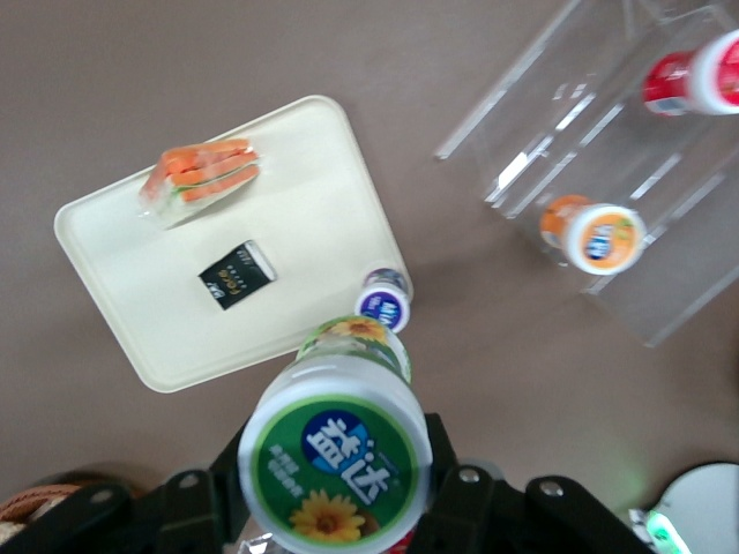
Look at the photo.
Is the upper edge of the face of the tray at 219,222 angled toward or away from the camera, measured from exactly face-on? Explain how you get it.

Normal (right, down, forward): [-0.08, 0.29, -0.95]
Result: Toward

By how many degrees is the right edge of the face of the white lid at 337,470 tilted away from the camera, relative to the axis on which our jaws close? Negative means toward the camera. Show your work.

Normal (right, down, forward): [-0.04, 0.13, -0.99]
Line between the fingertips: [1.00, -0.02, -0.02]
Result: -2

